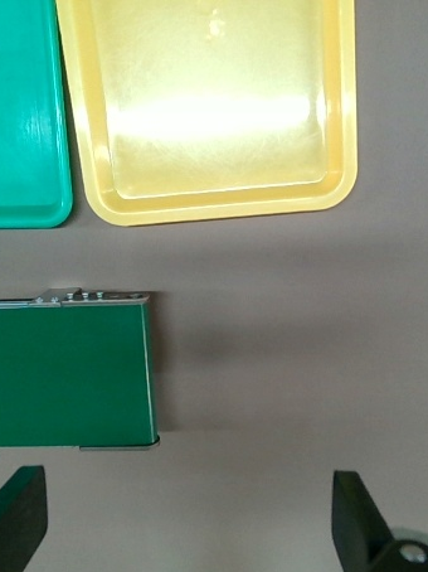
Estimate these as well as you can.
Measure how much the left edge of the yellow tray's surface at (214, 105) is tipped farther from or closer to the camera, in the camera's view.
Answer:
Farther from the camera by 2 degrees
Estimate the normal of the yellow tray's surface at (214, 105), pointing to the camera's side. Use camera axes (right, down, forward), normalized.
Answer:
(-0.04, 0.22, -0.97)
